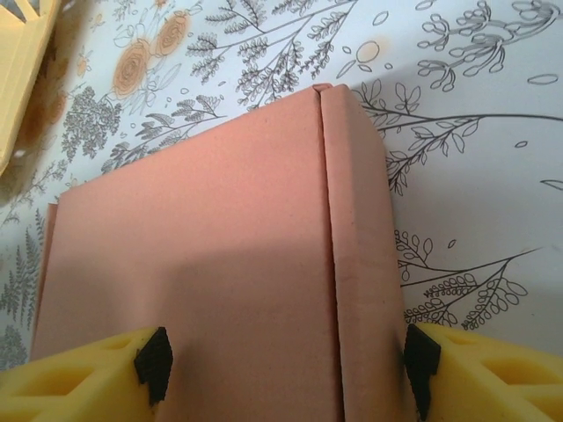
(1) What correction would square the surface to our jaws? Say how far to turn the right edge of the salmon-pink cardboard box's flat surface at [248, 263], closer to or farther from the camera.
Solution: Turn it 31 degrees farther from the camera
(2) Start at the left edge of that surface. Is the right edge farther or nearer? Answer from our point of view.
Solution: Nearer
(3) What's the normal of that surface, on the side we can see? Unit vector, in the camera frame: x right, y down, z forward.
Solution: (-0.52, -0.18, -0.83)
